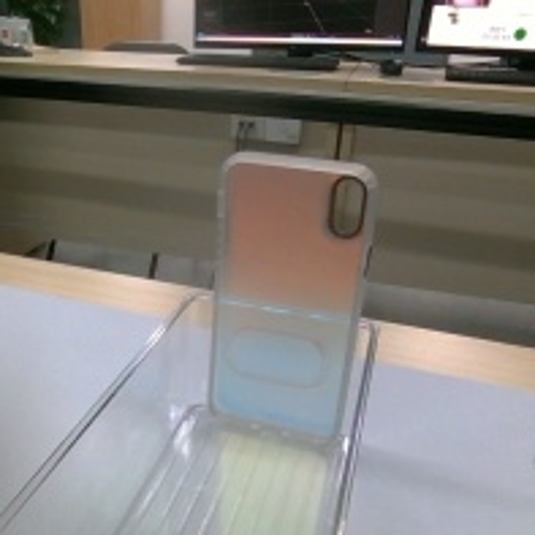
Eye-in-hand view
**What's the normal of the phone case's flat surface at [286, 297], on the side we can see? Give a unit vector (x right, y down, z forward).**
(-0.23, 0.37, -0.90)

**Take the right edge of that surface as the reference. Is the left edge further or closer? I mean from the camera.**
further

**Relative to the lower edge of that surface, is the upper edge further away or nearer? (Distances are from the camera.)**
nearer

